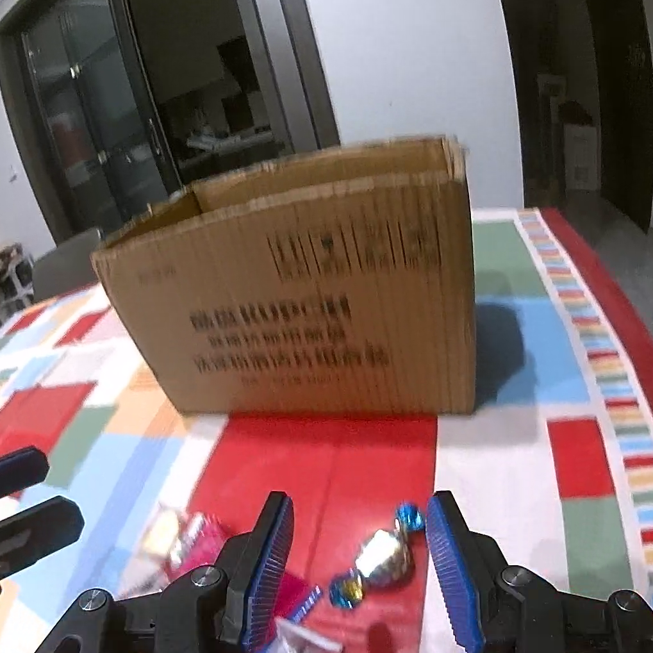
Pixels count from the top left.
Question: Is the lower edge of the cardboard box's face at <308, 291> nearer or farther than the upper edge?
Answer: Farther

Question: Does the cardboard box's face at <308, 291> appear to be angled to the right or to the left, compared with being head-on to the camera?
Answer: Left

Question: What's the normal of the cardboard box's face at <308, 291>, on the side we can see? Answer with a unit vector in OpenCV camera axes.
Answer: (-0.24, 0.59, -0.77)

